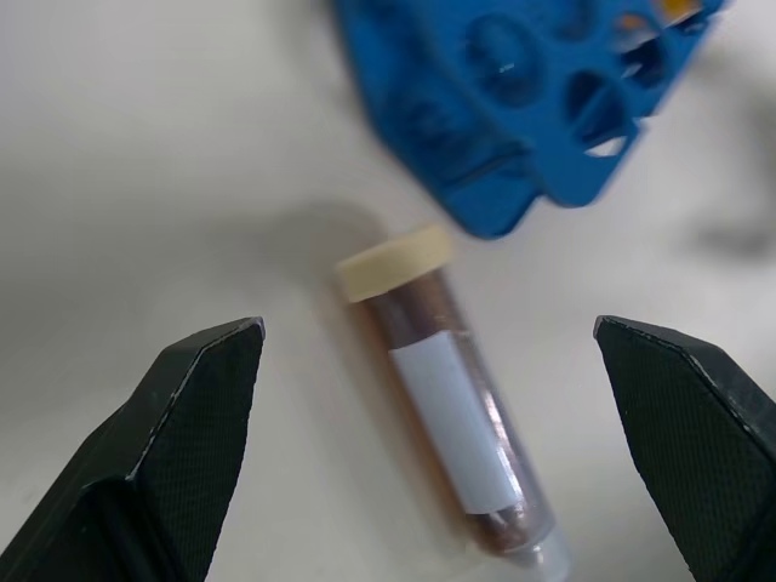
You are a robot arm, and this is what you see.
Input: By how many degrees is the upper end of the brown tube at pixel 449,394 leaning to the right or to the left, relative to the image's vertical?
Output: to the left by 25 degrees
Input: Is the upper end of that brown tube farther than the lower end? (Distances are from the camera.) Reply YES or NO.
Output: NO
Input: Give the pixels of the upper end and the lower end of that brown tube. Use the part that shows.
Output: 379,244 and 531,568
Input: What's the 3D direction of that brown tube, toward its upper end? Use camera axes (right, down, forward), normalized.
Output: [-0.43, -0.90, -0.10]
